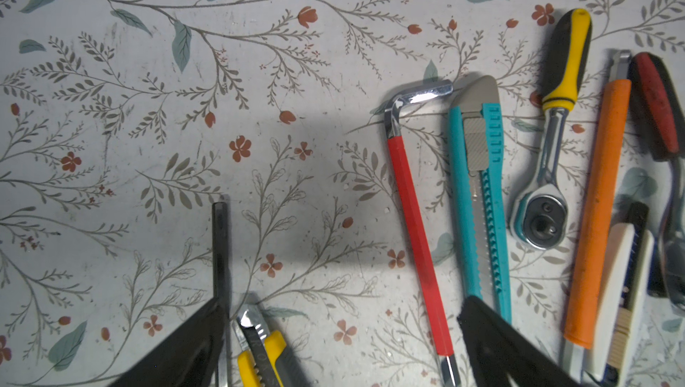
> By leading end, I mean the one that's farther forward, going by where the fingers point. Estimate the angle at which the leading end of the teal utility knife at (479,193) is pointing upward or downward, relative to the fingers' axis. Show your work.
Ends: upper (471,79); lower (487,318)
Axis, lower to upper (right, down, forward): [-0.04, -1.00, -0.03]
Fingers: [-0.01, -0.52, 0.86]
Result: 61 degrees up
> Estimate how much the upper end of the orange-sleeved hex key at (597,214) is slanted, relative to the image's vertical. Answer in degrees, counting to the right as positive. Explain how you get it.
Ends: upper (623,50); lower (571,377)
Result: 9
